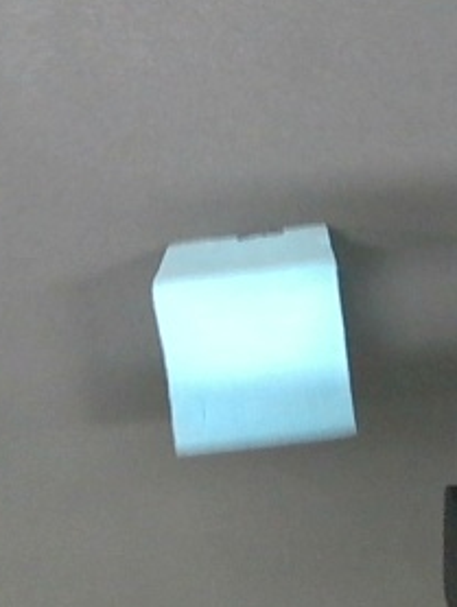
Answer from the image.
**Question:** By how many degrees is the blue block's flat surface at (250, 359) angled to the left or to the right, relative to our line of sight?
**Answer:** 6° left.

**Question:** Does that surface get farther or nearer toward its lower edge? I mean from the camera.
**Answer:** Farther.

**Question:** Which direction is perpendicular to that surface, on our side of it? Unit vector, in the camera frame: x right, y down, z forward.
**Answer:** (-0.12, 0.29, -0.95)

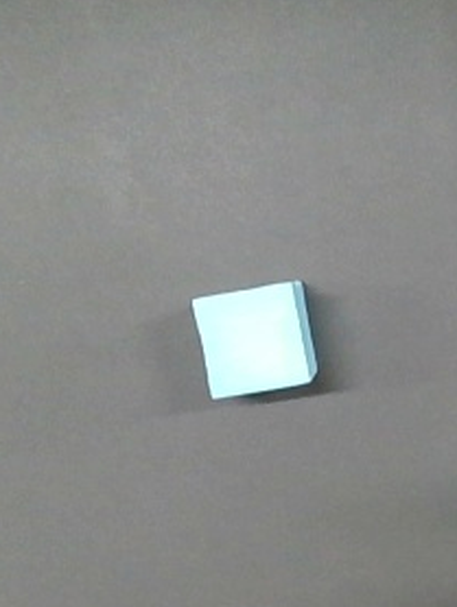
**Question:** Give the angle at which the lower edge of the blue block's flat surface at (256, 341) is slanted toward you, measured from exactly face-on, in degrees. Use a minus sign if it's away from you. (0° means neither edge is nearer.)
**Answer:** -3

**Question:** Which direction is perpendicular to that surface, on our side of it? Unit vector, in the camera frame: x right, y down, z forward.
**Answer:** (-0.18, 0.01, -0.98)

